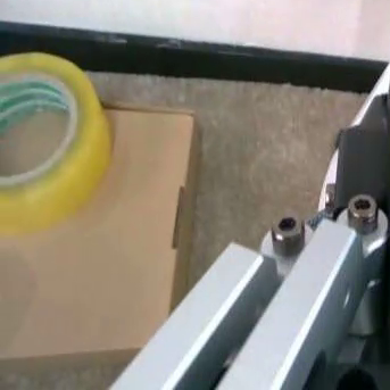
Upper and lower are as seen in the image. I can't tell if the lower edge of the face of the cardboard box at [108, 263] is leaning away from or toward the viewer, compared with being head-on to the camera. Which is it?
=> Toward.
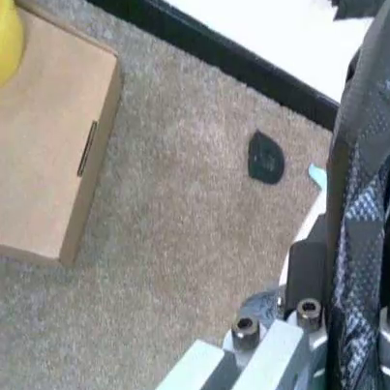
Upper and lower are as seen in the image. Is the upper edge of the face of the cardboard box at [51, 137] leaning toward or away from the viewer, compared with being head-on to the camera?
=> Away.
